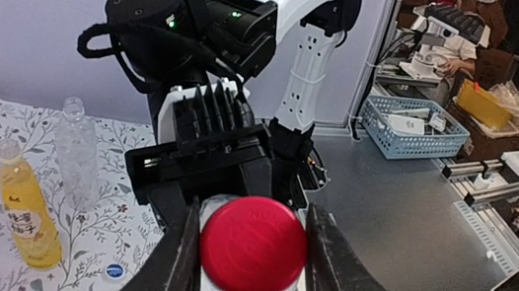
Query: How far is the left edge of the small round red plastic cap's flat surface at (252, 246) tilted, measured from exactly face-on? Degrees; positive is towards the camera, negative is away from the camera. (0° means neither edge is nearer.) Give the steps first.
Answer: Normal (right, down, forward): x=0.15, y=-0.24, z=-0.96
Result: 8
